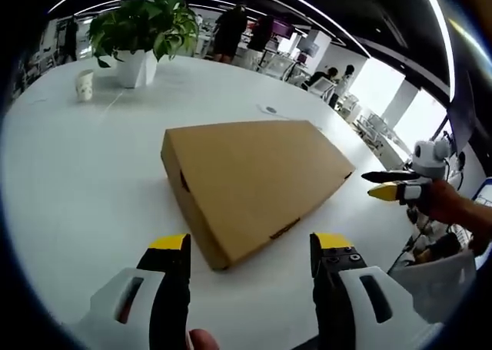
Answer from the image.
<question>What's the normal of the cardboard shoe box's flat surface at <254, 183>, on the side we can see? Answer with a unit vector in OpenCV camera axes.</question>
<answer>x=0.32, y=-0.61, z=-0.73</answer>
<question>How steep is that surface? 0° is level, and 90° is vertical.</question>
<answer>1°</answer>
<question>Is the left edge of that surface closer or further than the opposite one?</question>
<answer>closer</answer>
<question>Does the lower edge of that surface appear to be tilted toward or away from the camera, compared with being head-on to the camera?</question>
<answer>toward</answer>
